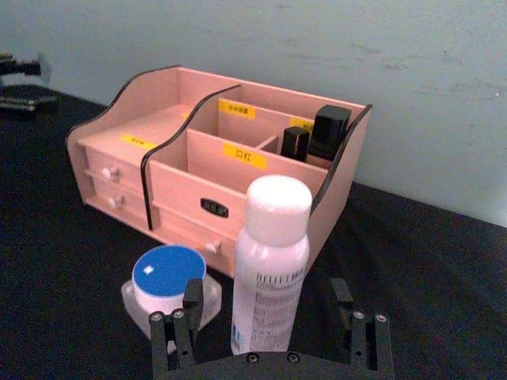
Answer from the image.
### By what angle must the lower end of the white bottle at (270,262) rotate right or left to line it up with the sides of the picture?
turn it right by 7 degrees

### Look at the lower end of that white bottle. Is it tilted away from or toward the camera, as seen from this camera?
away from the camera

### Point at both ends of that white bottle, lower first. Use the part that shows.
(257,359) and (281,175)

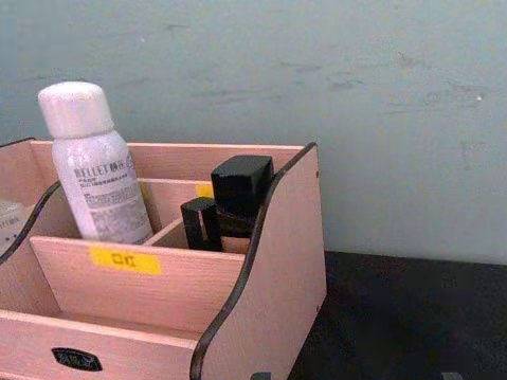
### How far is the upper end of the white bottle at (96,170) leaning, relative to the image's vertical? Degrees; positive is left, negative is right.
20

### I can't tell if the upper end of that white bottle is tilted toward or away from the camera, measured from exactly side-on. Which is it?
toward the camera

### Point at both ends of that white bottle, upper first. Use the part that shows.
(64,82) and (124,248)

